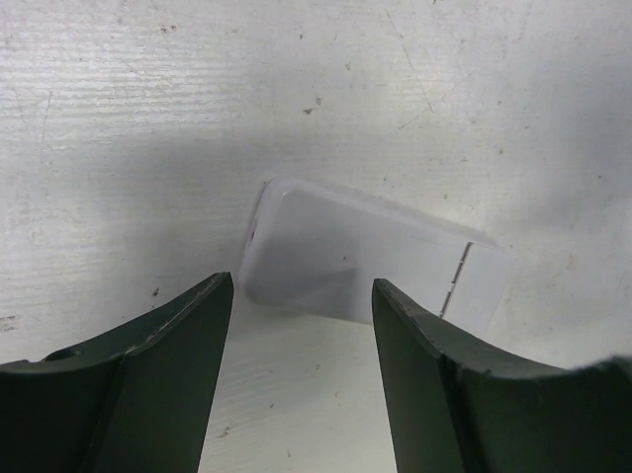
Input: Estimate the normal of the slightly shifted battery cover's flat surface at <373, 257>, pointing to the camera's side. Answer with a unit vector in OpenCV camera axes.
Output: (0.36, 0.18, -0.92)
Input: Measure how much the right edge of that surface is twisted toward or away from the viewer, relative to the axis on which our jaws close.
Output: Away by 22°.
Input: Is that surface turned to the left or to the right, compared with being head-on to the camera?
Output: Right.
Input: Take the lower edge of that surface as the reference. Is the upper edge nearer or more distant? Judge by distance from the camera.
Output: Nearer.
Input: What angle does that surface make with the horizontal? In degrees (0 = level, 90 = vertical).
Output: 3°.
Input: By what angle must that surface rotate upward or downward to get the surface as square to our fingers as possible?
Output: Turn it down by 39°.
